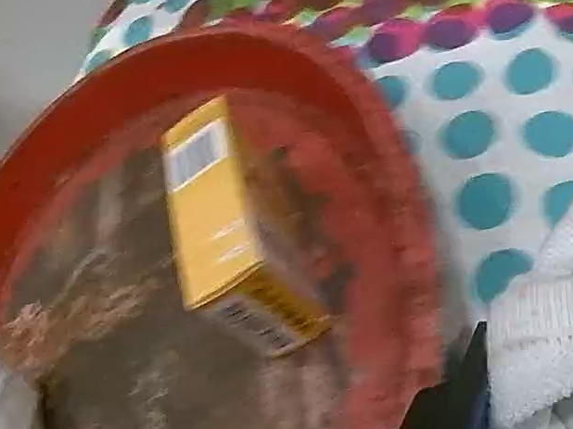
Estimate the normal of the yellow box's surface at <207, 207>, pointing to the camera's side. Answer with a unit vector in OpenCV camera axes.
[-0.49, -0.49, -0.72]
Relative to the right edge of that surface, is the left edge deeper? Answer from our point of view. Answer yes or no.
yes
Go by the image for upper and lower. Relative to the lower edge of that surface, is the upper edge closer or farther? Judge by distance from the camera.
farther
